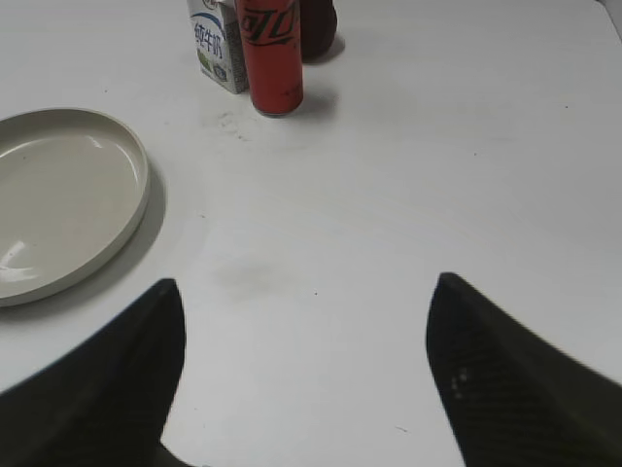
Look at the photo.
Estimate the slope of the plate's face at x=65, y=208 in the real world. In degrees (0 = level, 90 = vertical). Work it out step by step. Normal (right, down, forward): x=-0.05, y=-0.57, z=-0.82
Up: x=-0.04, y=-0.57, z=-0.82
Result: 1 deg
